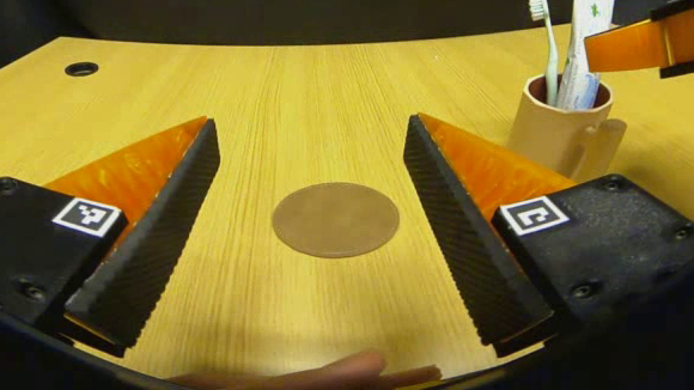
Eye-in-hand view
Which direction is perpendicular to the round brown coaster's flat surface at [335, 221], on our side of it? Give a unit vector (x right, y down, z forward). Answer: [0.02, -0.66, -0.75]
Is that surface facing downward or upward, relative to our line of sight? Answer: Up.
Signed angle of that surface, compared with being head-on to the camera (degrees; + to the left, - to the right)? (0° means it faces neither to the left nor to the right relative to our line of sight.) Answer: -1
